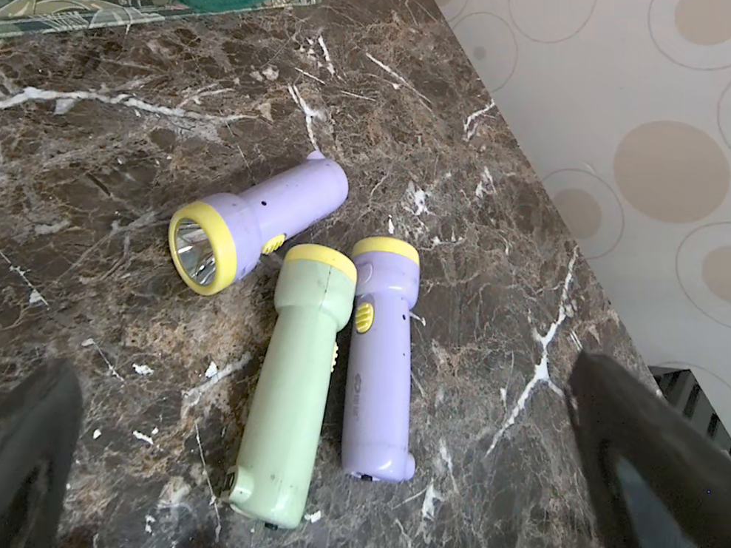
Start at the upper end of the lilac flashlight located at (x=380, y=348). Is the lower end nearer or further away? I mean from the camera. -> Nearer.
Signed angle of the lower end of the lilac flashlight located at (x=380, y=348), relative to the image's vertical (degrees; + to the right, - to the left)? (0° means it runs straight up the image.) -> -5
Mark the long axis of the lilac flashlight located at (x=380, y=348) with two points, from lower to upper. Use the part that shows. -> (x=368, y=480) and (x=391, y=237)
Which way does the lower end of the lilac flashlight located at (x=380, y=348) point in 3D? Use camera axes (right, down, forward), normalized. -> [-0.13, 0.93, -0.33]
